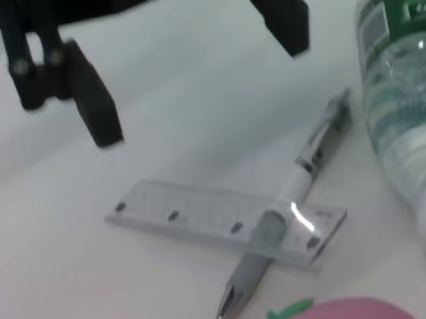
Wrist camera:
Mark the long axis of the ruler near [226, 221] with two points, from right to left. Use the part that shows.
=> [342, 246] and [110, 197]
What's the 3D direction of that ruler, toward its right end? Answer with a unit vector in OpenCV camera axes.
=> x=0.60, y=0.08, z=-0.79
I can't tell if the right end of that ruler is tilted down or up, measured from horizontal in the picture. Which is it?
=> Down
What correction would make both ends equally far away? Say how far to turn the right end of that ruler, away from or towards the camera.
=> Turn it 52° away from the camera
